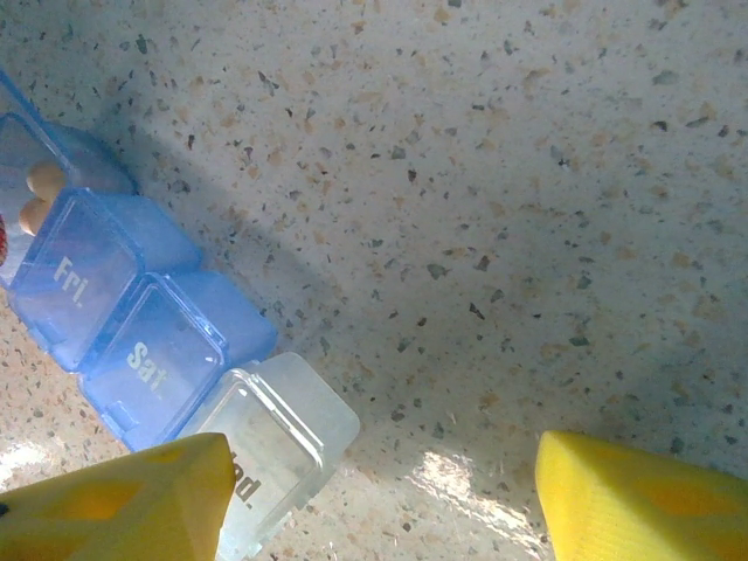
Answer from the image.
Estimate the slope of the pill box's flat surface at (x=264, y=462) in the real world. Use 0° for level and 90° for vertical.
10 degrees
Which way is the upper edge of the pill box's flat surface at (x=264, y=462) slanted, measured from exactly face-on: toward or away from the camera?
Toward
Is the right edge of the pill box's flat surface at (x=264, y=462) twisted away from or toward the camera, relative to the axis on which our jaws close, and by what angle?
9 degrees toward
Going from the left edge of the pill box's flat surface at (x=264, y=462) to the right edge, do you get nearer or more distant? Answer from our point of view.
Nearer
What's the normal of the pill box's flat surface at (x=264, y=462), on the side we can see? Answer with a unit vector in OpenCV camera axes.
[-0.18, 0.07, -0.98]
